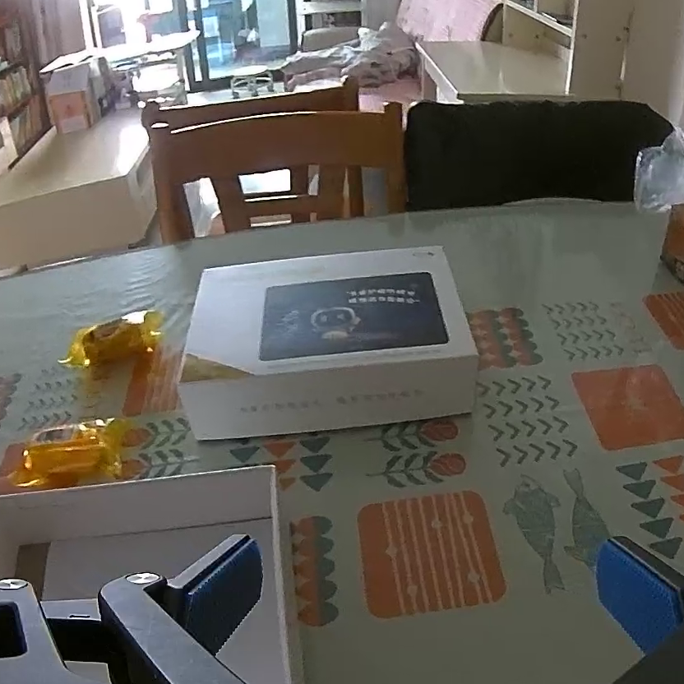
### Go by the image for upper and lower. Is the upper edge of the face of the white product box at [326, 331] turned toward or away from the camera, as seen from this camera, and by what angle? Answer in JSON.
{"direction": "away", "degrees": 52}

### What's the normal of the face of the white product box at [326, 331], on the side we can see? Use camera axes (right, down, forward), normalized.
[-0.09, -0.77, -0.63]

